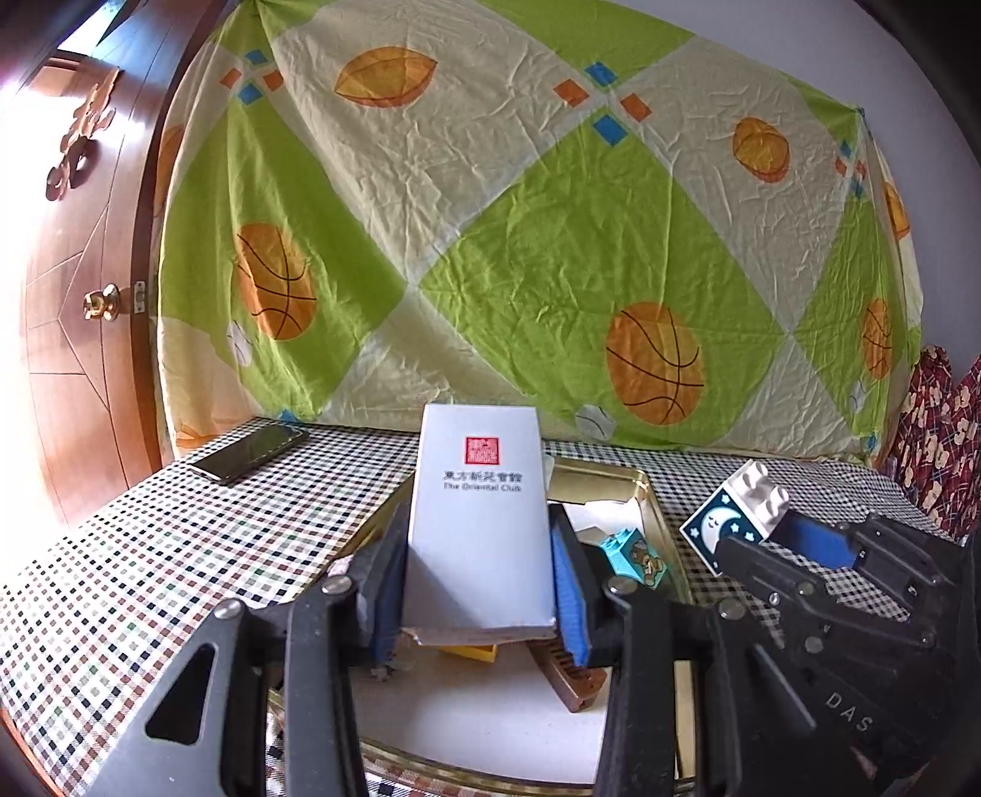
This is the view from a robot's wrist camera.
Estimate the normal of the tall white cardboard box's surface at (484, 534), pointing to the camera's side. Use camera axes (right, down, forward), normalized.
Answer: x=0.06, y=-0.65, z=-0.76
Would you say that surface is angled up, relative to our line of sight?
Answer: yes
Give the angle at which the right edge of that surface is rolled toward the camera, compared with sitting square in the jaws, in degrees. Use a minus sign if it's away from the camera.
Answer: -1
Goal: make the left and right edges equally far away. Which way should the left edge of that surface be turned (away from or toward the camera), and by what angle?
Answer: turn it away from the camera by 3°
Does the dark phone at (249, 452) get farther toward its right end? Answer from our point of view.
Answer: yes
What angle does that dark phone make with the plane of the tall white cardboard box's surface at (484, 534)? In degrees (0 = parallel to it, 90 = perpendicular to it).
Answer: 32°
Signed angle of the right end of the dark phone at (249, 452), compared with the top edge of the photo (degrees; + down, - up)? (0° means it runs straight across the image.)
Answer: -27
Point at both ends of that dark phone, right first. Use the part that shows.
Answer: (304, 424) and (196, 480)
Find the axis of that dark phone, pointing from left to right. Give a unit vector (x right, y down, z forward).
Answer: x=0.26, y=-0.25, z=0.93
